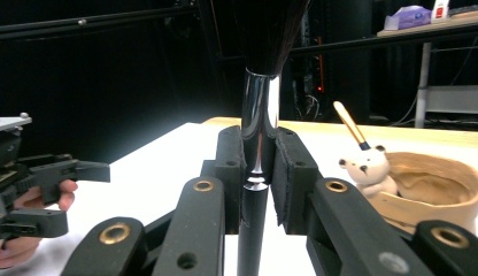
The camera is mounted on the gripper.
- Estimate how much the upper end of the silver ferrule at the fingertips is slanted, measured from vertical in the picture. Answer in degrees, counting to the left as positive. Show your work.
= Ends: upper column 262, row 70; lower column 258, row 182
Result: -2
